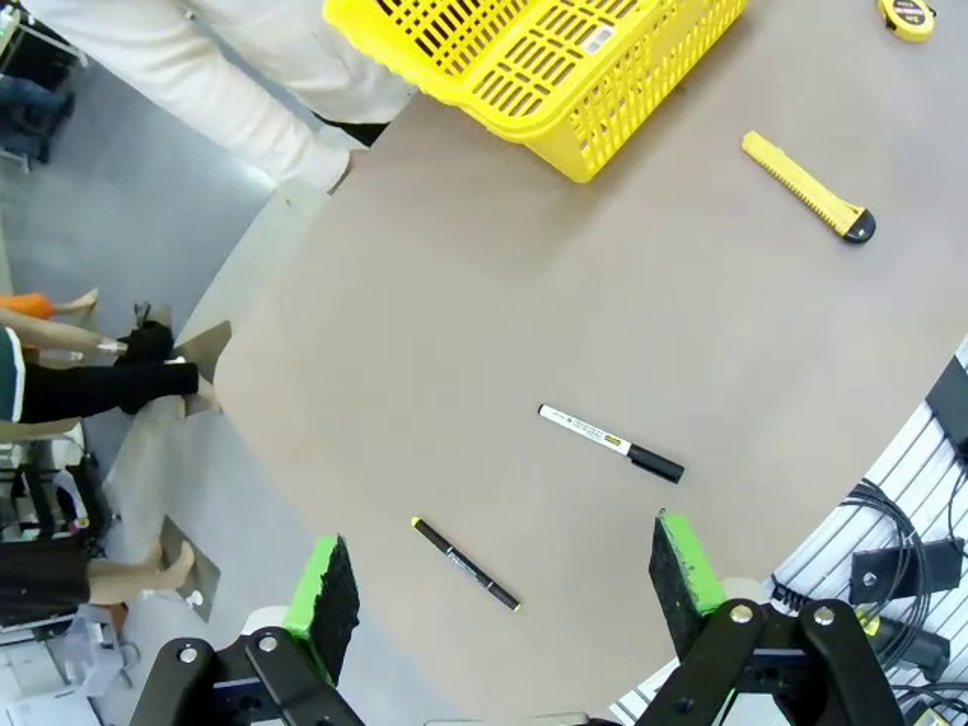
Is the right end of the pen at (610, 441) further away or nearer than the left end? nearer
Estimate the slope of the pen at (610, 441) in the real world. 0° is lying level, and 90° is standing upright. 3°
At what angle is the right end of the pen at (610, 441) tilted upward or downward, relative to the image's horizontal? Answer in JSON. {"direction": "down", "degrees": 25}
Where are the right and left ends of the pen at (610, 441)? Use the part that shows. (681, 475) and (539, 408)
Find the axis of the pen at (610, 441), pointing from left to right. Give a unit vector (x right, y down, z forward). [0.83, 0.38, -0.42]
